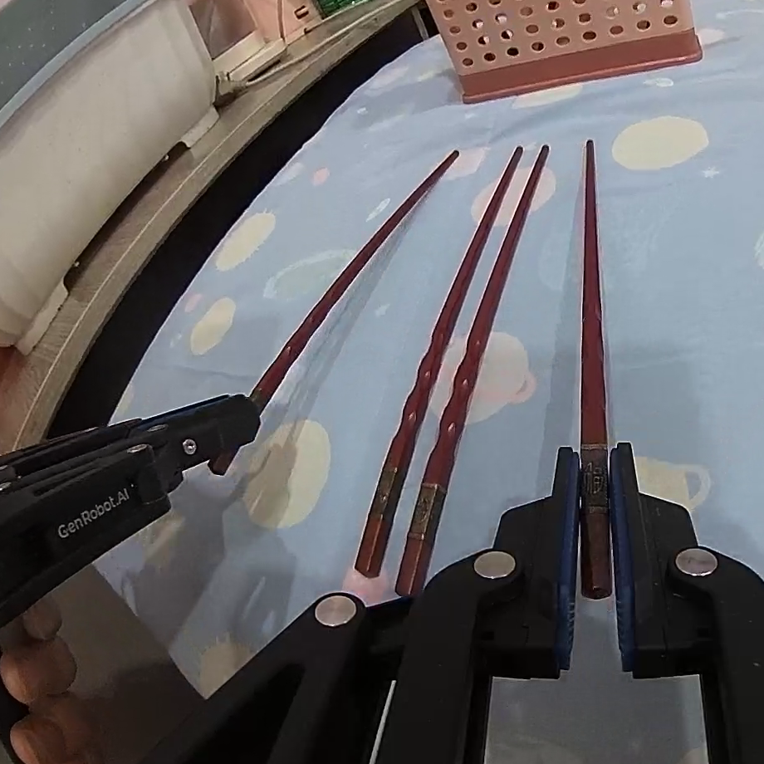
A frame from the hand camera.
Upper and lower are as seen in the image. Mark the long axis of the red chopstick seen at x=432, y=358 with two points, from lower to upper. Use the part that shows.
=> x=363, y=575 and x=520, y=147
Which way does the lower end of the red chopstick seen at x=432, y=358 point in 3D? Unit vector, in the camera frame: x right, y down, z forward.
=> [-0.35, 0.84, -0.42]
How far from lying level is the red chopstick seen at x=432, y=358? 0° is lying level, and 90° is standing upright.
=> 0°
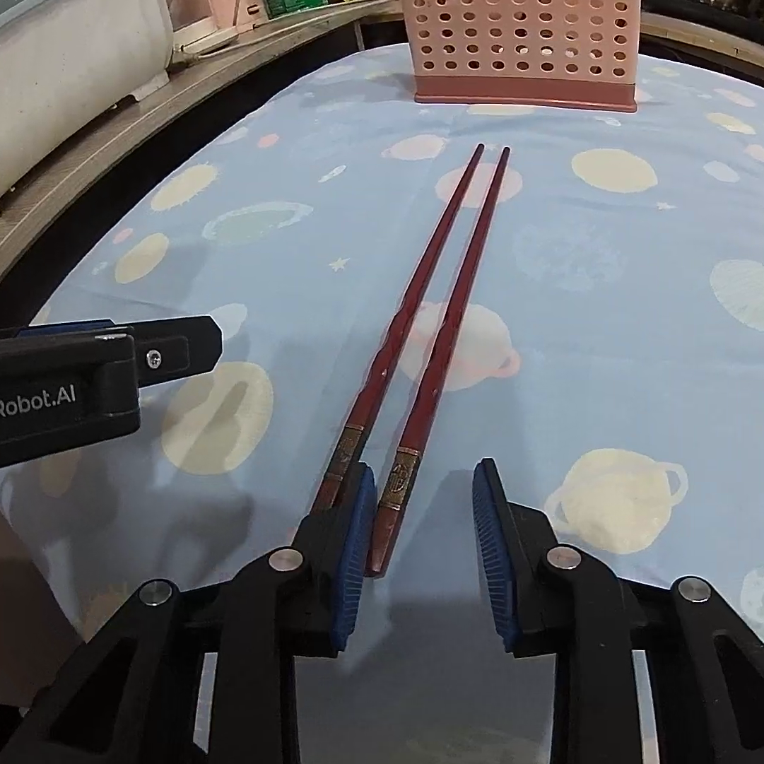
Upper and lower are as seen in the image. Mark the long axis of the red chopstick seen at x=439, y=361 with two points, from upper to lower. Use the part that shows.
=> x=507, y=147 and x=369, y=575
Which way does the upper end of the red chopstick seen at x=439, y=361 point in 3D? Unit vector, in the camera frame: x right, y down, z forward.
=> [0.32, -0.81, 0.49]
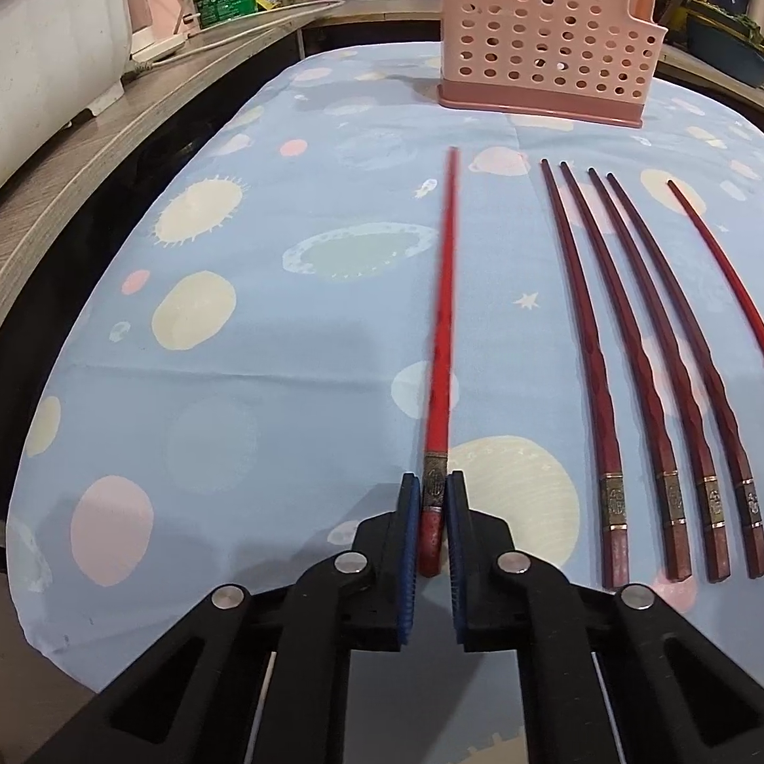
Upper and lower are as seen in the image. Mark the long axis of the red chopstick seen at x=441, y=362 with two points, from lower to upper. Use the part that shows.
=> x=428, y=576 and x=453, y=147
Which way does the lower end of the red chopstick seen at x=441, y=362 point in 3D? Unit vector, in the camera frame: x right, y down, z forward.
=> [-0.12, 0.87, -0.47]
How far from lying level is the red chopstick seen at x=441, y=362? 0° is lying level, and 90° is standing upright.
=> 0°
